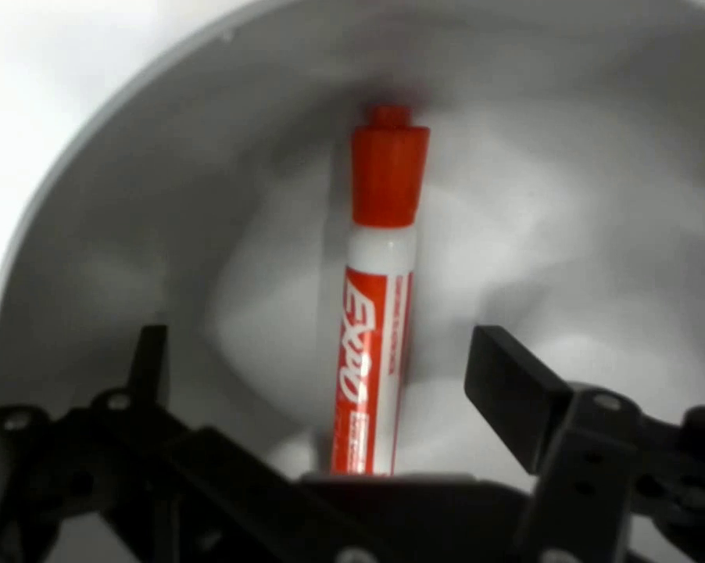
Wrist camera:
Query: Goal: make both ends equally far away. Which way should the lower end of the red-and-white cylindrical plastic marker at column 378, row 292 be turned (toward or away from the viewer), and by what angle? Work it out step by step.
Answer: Ends: lower column 359, row 477; upper column 397, row 106
Axis, upper to lower (right, down, forward): x=-0.08, y=0.96, z=0.28
Result: turn it 19 deg toward the viewer
